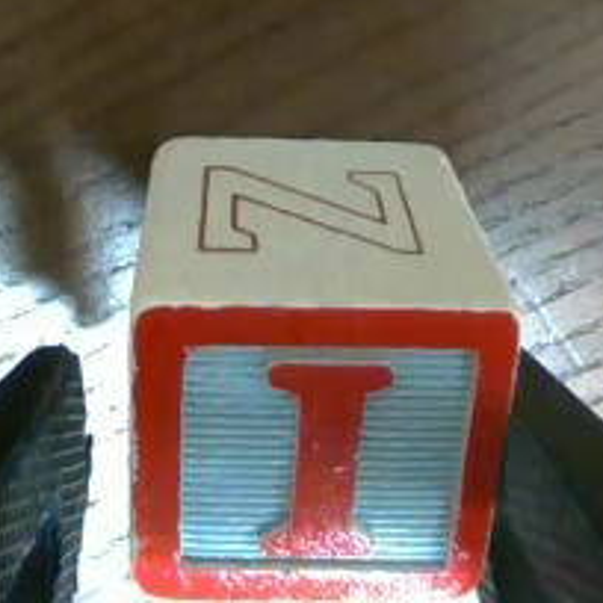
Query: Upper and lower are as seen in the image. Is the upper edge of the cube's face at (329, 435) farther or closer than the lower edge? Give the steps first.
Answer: Normal (right, down, forward): [0.02, 0.52, -0.85]
Result: closer
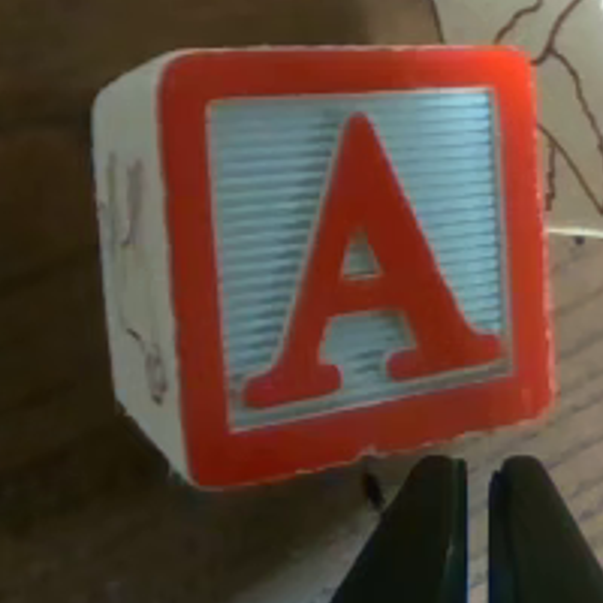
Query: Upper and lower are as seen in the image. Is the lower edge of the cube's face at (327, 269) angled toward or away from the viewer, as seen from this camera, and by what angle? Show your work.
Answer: Normal (right, down, forward): [0.31, 0.12, -0.94]
Result: away by 5 degrees
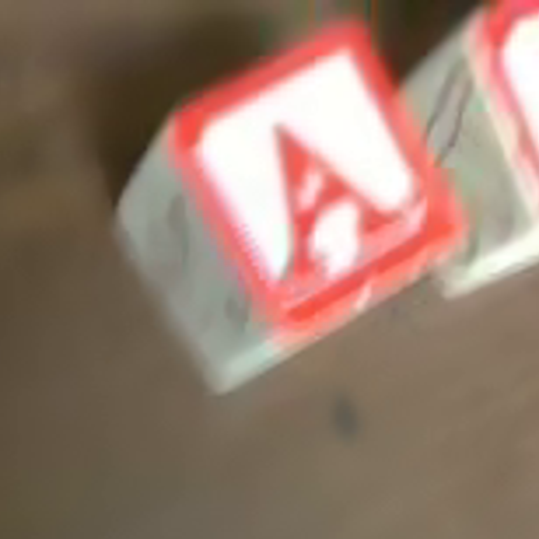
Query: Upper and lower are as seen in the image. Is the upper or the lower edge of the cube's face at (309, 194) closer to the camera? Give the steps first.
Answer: Normal (right, down, forward): [0.31, -0.27, -0.91]
Result: lower
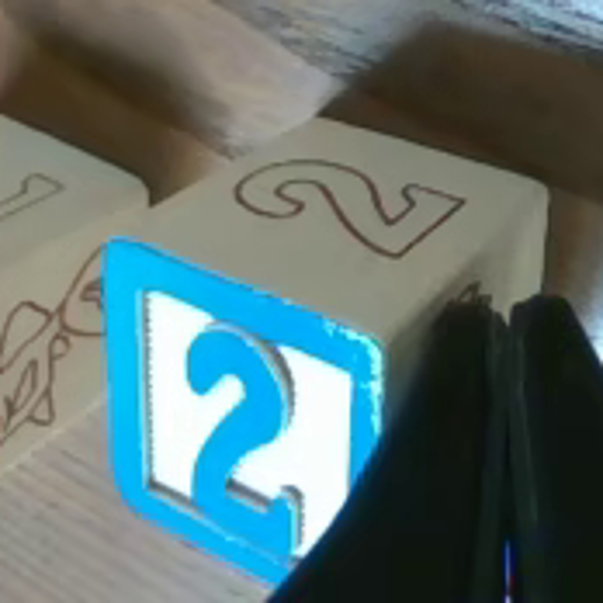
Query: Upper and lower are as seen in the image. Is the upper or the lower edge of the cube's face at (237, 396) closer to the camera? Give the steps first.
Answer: Normal (right, down, forward): [-0.60, 0.42, -0.68]
Result: upper
